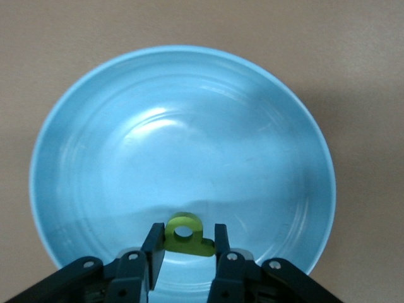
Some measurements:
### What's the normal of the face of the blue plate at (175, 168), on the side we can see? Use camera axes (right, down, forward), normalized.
(-0.04, 0.21, -0.98)

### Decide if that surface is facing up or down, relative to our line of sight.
Down

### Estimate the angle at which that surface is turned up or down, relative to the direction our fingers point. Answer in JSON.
{"direction": "down", "degrees": 8}

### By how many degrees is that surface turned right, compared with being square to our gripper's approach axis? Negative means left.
-2

